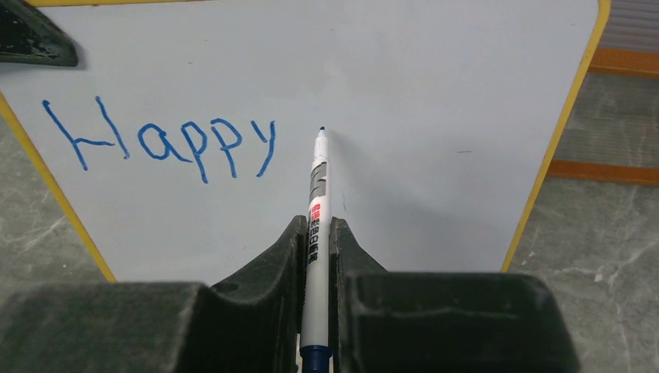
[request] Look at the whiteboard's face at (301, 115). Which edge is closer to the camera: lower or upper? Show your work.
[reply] Normal (right, down, forward): [0.09, 0.57, -0.82]
Result: upper
